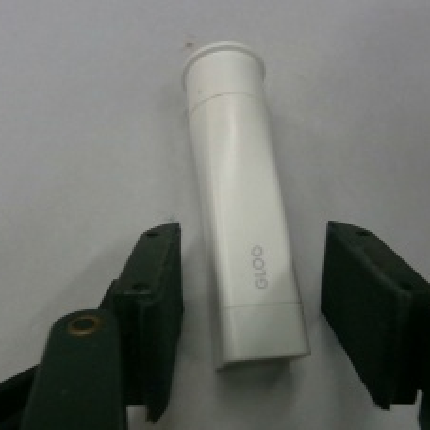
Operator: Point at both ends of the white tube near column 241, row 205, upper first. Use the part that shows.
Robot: column 213, row 45 and column 268, row 360
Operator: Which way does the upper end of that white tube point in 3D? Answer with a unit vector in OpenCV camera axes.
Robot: x=-0.13, y=-0.89, z=0.43
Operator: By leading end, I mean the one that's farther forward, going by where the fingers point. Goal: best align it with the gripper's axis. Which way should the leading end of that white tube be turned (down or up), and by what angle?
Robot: turn it down by 49°
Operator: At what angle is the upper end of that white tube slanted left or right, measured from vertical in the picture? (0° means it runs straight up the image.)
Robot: left by 10°
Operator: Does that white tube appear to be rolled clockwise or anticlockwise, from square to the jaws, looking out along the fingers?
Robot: anticlockwise
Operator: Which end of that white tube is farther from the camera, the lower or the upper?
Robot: upper
